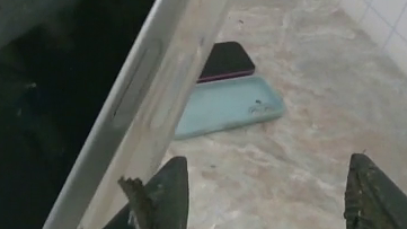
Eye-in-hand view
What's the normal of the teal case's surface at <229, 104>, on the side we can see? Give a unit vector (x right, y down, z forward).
(0.12, -0.71, -0.69)
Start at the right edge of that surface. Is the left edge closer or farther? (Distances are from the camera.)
Closer
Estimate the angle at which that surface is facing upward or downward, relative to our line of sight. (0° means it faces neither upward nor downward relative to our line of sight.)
Up by 47 degrees
